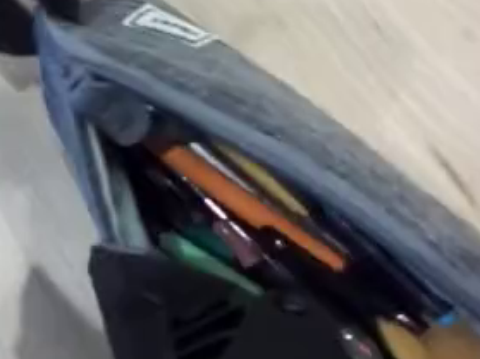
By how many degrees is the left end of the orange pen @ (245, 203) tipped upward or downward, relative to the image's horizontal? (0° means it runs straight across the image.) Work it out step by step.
Ends: left (156, 145); right (344, 267)
Result: 33° up
